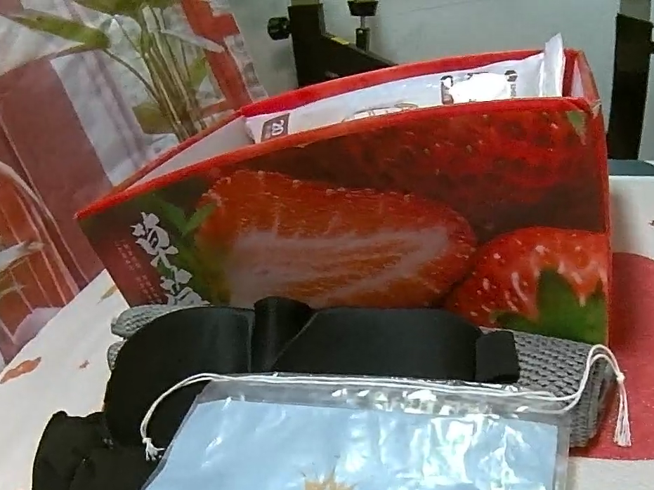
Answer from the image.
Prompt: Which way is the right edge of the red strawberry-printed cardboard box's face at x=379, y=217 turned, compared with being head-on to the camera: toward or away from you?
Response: toward me

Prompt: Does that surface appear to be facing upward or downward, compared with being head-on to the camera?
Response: downward

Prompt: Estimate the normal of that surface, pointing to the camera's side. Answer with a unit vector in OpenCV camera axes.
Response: x=-0.38, y=0.48, z=-0.79

